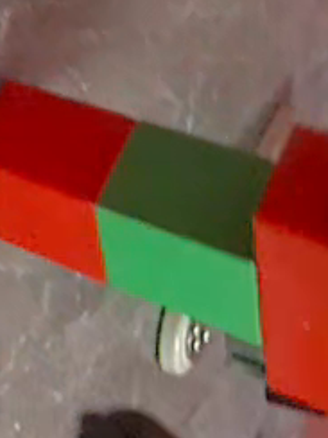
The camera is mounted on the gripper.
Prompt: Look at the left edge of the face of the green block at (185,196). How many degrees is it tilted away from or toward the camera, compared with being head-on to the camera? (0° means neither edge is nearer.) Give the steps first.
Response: Normal (right, down, forward): (-0.04, -0.57, -0.82)
Result: 2° away

